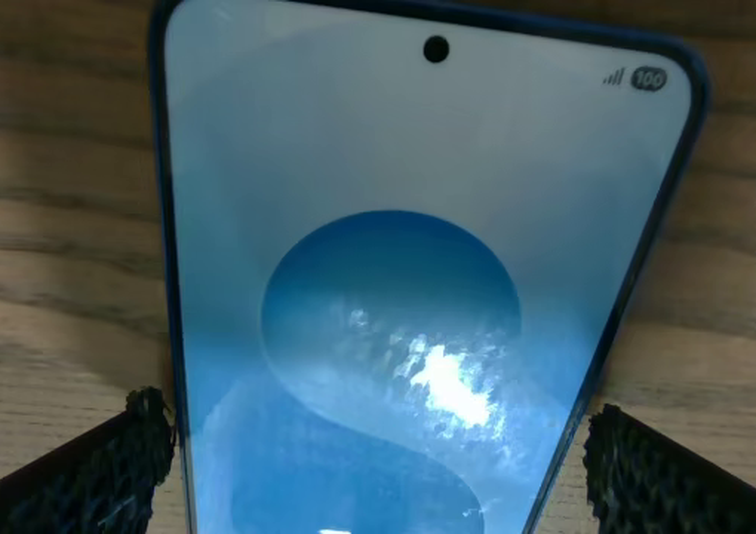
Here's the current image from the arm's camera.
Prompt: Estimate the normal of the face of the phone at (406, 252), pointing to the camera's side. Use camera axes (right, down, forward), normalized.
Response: [0.00, 0.42, -0.91]

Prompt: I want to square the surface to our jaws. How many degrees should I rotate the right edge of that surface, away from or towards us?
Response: 0 degrees.

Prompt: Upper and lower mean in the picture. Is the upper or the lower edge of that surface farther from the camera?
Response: Lower.

